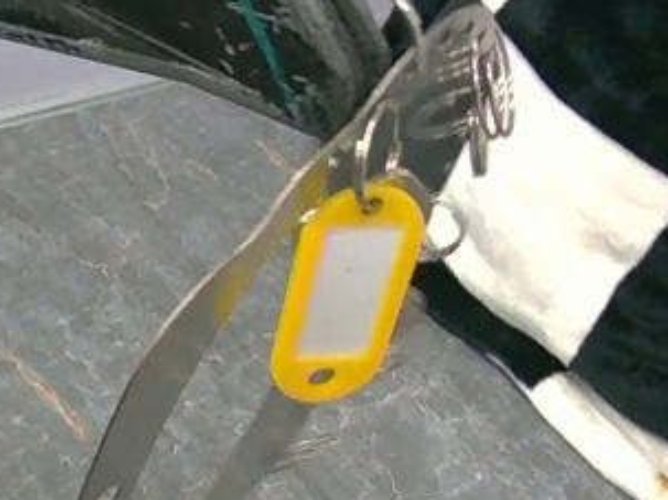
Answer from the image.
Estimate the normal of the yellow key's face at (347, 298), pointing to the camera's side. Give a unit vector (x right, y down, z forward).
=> x=0.31, y=0.49, z=-0.81
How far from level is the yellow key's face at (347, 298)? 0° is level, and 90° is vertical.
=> 75°
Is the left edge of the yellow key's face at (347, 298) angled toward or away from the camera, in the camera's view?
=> toward
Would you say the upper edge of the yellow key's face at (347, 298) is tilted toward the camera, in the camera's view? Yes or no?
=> yes
